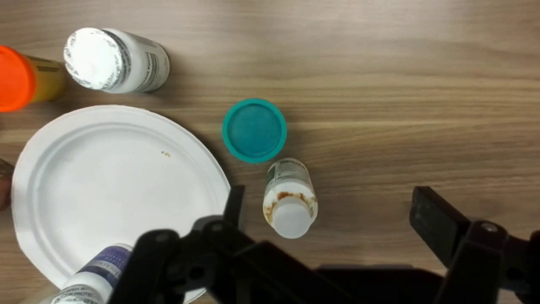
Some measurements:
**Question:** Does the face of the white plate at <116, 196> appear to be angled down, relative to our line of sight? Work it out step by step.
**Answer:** Normal (right, down, forward): (-0.02, 0.24, -0.97)
Result: yep

